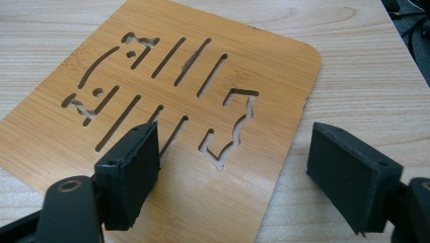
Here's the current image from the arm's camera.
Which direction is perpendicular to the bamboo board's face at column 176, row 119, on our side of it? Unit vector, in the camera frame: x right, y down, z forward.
(-0.03, -0.45, -0.89)

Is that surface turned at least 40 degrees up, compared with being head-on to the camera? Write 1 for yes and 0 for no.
0

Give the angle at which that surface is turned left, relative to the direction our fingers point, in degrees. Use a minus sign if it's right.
3

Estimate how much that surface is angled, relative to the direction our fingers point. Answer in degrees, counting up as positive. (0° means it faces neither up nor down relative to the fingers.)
45

